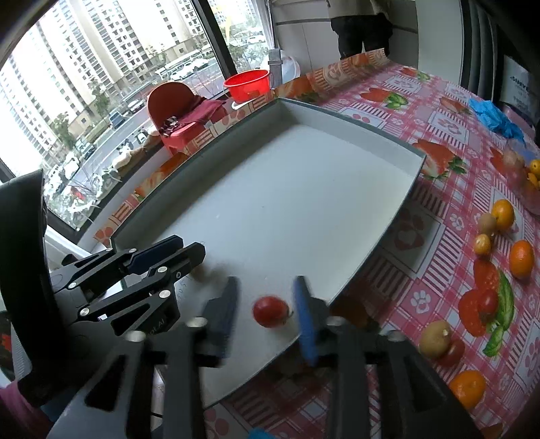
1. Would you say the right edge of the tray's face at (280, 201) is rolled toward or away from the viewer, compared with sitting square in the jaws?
toward
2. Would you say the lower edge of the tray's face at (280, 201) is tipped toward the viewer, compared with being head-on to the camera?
yes
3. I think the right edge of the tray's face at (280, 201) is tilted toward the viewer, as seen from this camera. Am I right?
yes
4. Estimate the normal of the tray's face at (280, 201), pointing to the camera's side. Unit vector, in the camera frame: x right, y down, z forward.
[-0.22, -0.53, -0.82]
